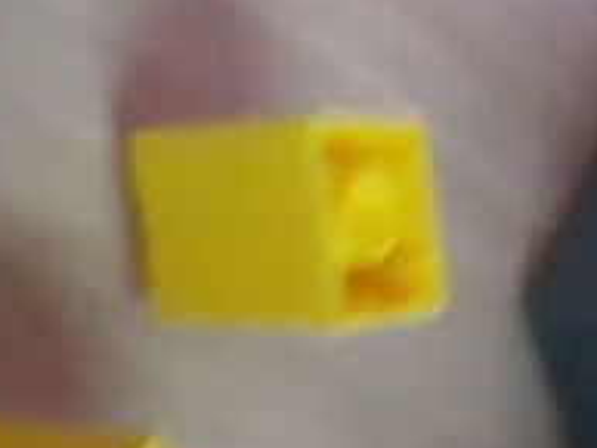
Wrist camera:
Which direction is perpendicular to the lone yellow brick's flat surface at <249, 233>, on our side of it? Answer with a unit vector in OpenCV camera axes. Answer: [-0.63, 0.08, -0.77]
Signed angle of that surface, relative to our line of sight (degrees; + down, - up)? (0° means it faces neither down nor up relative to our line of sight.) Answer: 7
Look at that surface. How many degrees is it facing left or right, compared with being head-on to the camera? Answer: left by 41 deg
